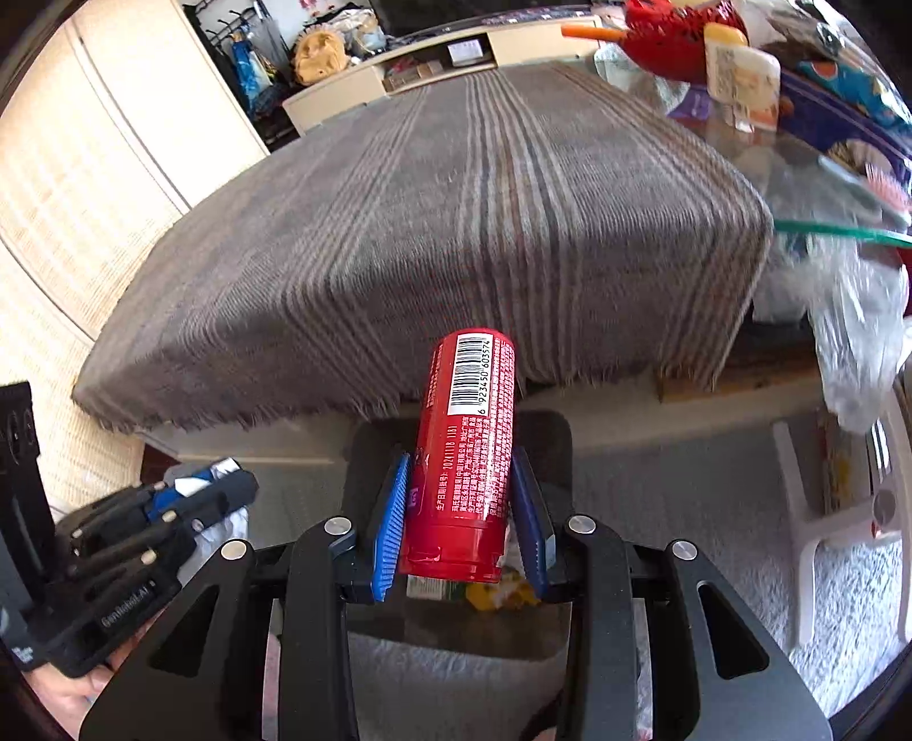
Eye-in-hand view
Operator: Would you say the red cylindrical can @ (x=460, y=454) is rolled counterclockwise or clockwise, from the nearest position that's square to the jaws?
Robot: clockwise
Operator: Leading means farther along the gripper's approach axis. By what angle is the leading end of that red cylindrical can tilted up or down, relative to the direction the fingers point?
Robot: 47° up
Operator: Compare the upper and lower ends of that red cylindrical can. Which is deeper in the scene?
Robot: the upper end
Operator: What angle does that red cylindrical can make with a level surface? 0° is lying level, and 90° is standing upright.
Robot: 2°
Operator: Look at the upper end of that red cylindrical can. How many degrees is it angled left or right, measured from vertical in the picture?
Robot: 7° right
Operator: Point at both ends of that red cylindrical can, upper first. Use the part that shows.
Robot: (x=476, y=327) and (x=443, y=579)
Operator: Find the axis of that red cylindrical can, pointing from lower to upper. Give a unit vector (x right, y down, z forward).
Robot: x=0.13, y=-0.87, z=0.47
